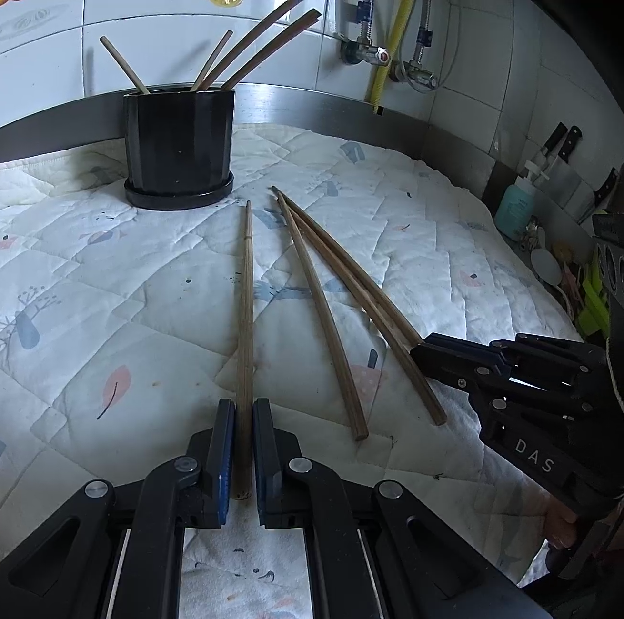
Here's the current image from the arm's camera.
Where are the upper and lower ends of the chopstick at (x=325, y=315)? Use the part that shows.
(x=278, y=193) and (x=361, y=440)
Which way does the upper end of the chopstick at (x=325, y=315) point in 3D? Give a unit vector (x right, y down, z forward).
[-0.22, -0.73, 0.65]
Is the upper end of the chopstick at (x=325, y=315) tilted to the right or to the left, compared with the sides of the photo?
to the left
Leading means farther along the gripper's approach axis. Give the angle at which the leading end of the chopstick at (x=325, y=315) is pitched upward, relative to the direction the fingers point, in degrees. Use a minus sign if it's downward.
36
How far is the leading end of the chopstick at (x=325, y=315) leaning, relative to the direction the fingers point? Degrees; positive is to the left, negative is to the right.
5
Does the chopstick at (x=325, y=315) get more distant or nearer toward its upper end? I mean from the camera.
more distant
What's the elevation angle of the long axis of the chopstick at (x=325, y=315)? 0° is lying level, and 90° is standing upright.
0 degrees
